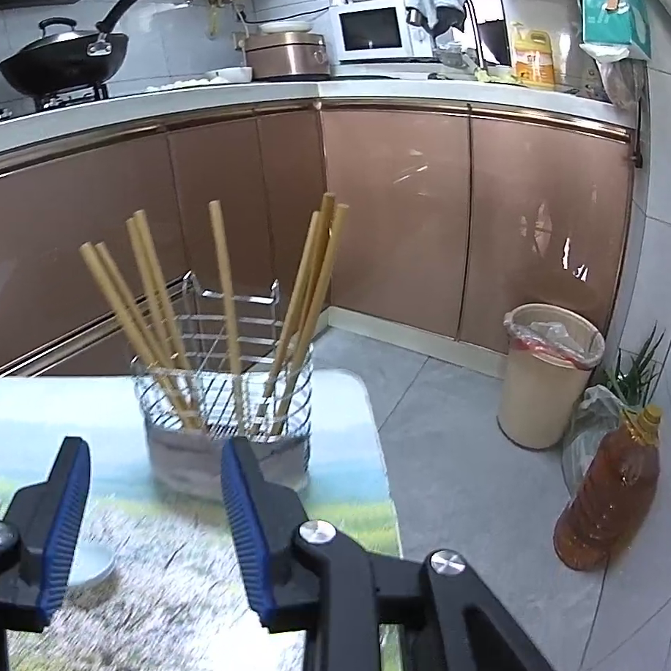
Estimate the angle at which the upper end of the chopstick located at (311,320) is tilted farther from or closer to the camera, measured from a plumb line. 11 degrees farther
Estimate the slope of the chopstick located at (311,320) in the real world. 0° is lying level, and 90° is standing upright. 70 degrees
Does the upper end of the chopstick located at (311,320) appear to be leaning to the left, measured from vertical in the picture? nope
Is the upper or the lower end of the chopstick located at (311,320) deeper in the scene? lower
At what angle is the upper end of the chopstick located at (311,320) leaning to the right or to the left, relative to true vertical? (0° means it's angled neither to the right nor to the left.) 17 degrees right
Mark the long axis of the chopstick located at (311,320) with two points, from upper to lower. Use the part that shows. (341,204) and (273,434)
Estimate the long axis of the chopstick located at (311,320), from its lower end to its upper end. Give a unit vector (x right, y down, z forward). (0.30, -0.90, -0.30)
